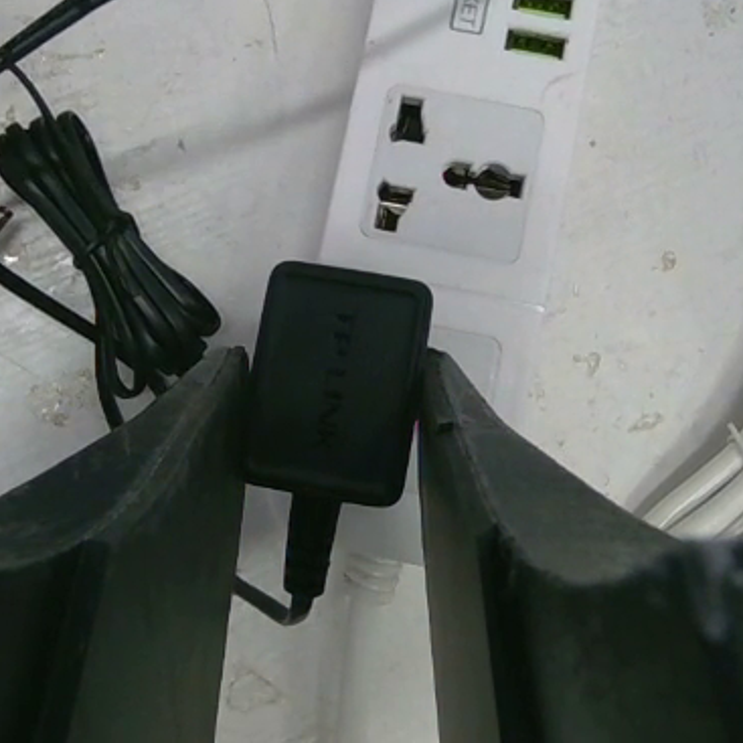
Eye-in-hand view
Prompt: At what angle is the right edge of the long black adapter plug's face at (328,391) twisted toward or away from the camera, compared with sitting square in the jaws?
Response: 7° away

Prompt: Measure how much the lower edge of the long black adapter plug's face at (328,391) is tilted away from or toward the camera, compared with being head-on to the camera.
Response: 8° toward

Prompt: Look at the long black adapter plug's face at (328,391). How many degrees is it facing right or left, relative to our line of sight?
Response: 4° right

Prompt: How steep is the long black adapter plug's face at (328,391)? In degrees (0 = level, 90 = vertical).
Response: 15°

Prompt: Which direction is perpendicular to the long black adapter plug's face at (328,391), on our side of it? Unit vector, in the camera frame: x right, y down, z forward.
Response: x=0.12, y=-0.15, z=-0.98

